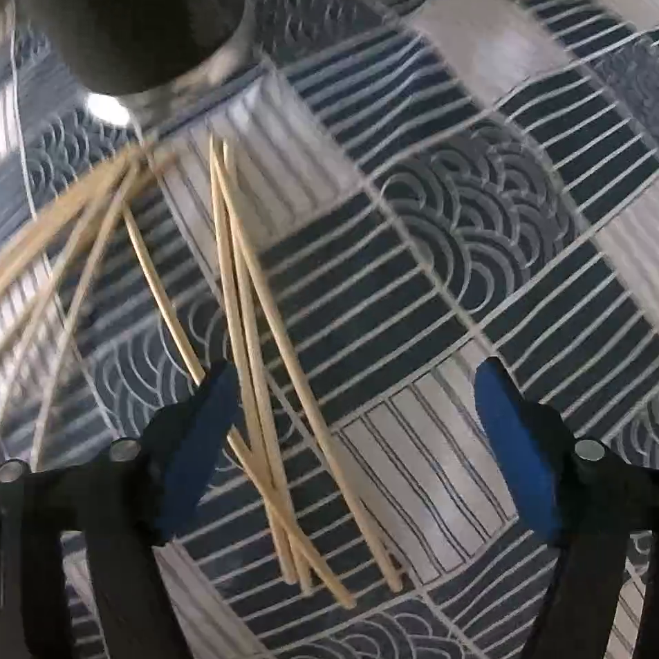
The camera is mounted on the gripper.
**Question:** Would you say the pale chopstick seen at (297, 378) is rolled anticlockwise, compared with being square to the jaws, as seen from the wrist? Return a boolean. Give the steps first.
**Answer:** Ends: upper (214, 153); lower (400, 591)
Axis, lower to upper (right, down, forward): (-0.39, -0.91, 0.14)
Fingers: (0.05, -0.42, 0.91)
Result: true

